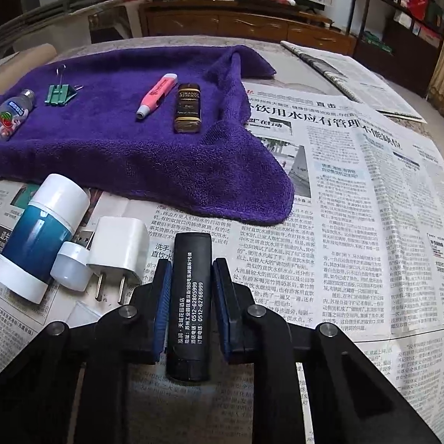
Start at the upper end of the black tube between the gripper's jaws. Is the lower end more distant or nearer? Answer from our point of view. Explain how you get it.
Ends: lower <186, 384>; upper <193, 232>
Axis, upper to lower (right, down, forward): (0.03, 0.86, -0.52)
Result: Nearer.
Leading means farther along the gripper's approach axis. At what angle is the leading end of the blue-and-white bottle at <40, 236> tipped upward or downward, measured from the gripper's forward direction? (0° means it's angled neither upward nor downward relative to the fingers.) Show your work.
Ends: upper <72, 180>; lower <14, 293>
Axis, lower to upper (right, down, forward): (0.24, -0.86, 0.45)
Fingers: (-0.13, -0.32, 0.94)
Result: Upward by 46 deg.
